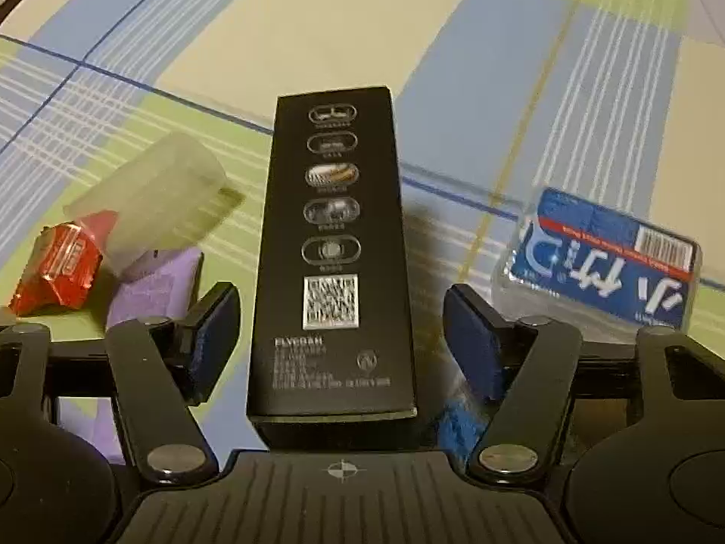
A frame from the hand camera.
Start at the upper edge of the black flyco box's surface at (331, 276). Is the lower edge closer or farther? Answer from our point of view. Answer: closer
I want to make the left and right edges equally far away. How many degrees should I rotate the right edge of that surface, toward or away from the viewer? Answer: turn it away from the viewer by 10°
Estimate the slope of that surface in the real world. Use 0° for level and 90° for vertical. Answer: 8°
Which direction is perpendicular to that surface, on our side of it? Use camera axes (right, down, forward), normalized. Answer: x=-0.11, y=-0.54, z=-0.83
